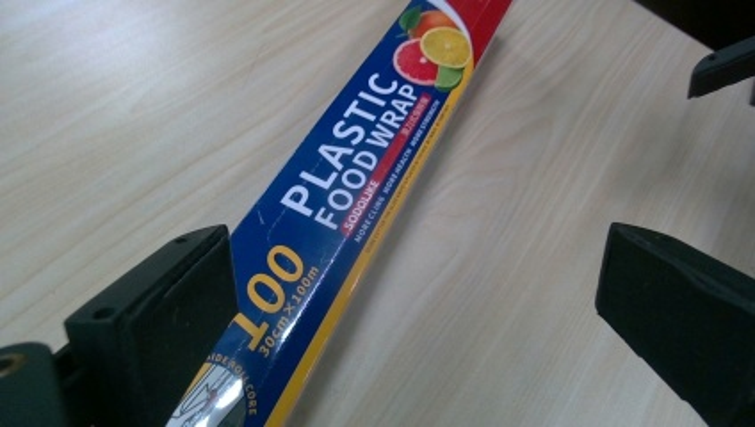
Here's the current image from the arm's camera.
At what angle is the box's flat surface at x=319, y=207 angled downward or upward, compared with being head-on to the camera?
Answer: upward by 25 deg
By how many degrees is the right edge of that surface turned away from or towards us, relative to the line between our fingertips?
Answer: away from us by 7 deg
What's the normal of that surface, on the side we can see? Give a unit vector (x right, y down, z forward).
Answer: x=0.13, y=-0.41, z=-0.90
